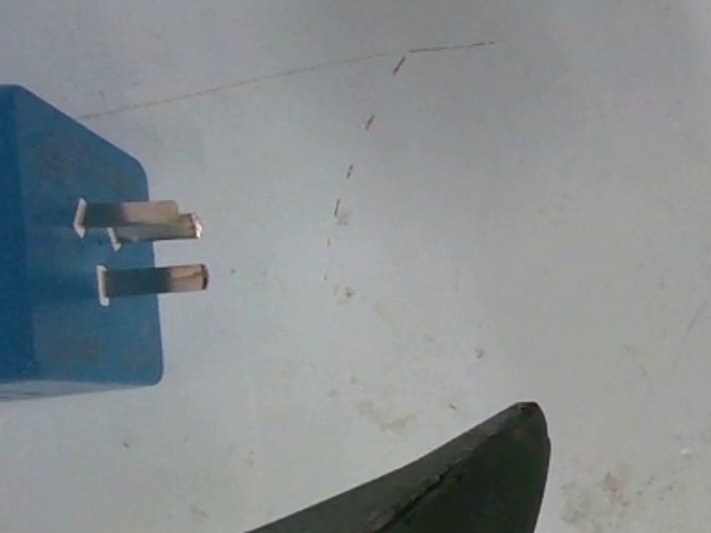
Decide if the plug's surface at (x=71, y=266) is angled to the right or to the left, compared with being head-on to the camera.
right
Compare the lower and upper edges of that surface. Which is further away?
upper
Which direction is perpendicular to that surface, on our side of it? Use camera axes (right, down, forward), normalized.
x=0.98, y=-0.09, z=-0.18
